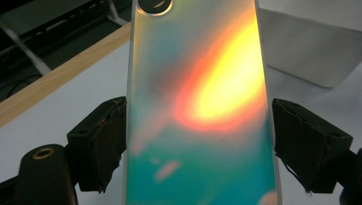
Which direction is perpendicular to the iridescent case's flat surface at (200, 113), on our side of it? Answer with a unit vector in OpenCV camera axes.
x=-0.03, y=-0.14, z=-0.99
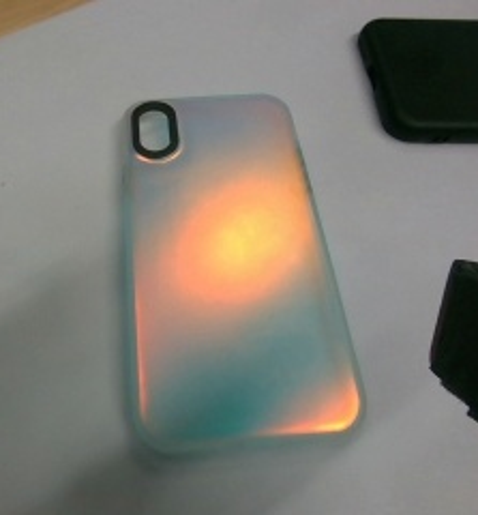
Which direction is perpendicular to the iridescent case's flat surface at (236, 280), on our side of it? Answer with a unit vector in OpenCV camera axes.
x=0.16, y=-0.46, z=-0.87
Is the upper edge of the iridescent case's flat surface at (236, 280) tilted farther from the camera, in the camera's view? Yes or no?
Yes.
